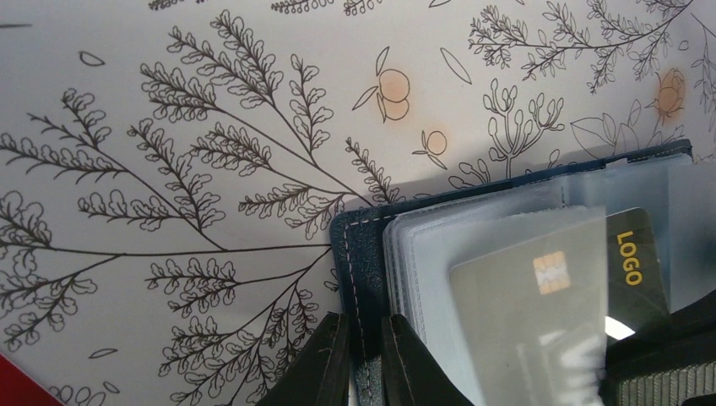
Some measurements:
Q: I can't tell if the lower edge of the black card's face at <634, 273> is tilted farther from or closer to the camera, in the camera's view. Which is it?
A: farther
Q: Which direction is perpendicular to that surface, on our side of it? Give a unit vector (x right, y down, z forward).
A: (-0.08, 0.25, -0.96)
